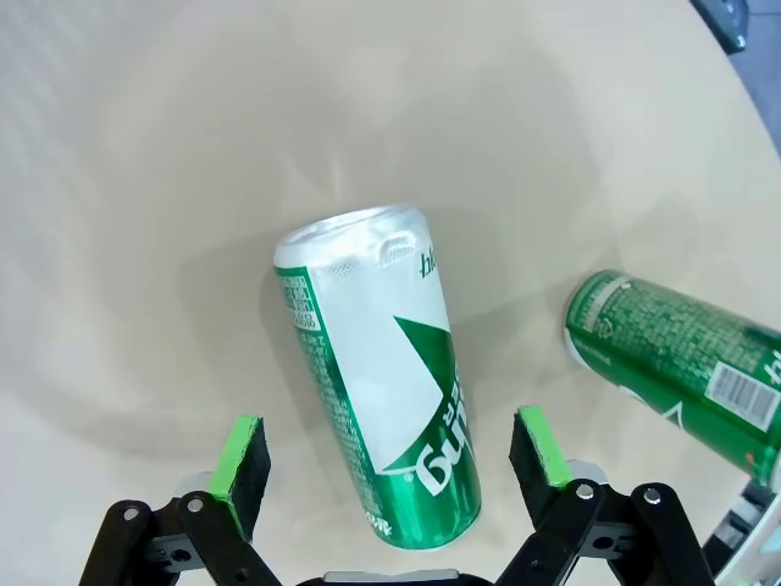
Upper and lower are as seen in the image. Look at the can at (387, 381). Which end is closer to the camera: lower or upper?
Upper.
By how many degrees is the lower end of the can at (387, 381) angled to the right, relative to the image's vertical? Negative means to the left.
16
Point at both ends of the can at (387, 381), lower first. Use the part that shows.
(437, 547) and (339, 215)
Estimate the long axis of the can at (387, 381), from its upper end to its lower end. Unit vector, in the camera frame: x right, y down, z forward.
[0.25, 0.93, 0.27]
